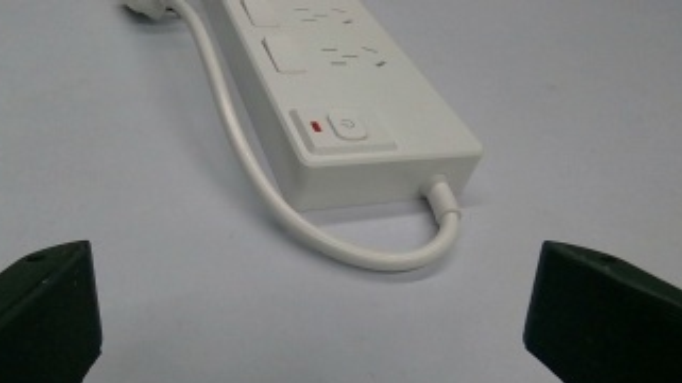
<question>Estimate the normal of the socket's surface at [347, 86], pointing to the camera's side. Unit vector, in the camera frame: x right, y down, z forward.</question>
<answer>(0.25, -0.72, -0.65)</answer>
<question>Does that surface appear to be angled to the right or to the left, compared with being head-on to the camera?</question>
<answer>right</answer>
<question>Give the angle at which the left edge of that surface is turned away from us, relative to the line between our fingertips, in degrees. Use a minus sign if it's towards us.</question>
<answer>-9</answer>
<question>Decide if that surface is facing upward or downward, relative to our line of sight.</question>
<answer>up</answer>
